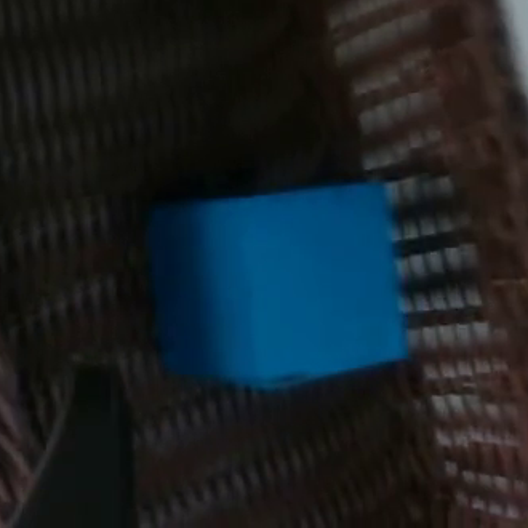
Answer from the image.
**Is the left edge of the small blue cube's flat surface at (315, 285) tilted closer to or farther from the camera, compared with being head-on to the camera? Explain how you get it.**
Normal (right, down, forward): [0.56, -0.01, -0.83]
Result: Closer to the camera

